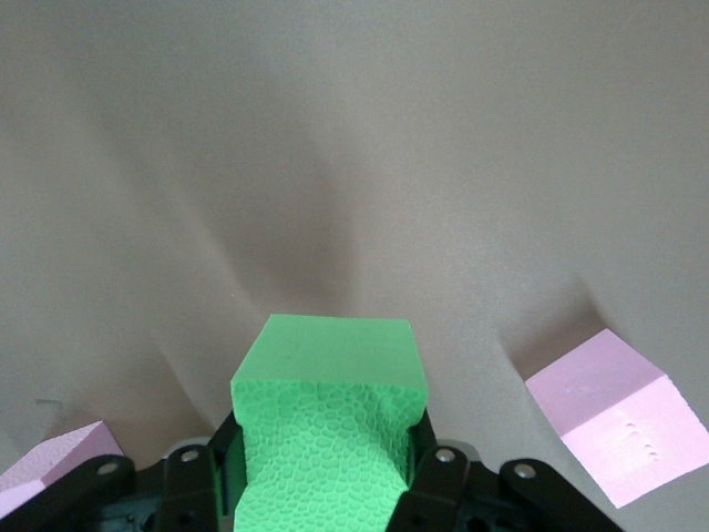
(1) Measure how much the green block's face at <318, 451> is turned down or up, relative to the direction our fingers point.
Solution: Down by 4 degrees
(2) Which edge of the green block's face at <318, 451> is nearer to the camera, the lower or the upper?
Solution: The upper edge
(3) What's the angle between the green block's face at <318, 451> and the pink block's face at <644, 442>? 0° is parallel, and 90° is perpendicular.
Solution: 7 degrees
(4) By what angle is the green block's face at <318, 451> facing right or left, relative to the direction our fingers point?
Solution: Right by 1 degree
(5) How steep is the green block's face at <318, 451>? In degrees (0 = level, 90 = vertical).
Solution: 7 degrees
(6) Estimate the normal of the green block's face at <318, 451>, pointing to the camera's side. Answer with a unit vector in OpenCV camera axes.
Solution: [0.01, 0.14, -0.99]
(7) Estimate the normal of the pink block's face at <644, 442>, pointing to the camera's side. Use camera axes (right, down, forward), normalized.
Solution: [-0.07, 0.25, -0.97]
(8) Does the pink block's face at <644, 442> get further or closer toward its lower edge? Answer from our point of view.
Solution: Further
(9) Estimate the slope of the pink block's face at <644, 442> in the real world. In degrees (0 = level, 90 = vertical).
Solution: 0 degrees
